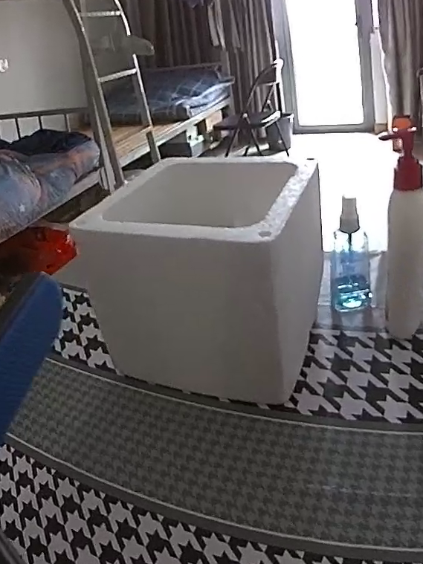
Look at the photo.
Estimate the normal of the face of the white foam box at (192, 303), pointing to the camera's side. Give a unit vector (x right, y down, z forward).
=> [-0.36, 0.55, -0.76]
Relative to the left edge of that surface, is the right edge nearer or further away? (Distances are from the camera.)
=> Nearer.
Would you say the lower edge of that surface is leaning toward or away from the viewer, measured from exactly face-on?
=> Away.
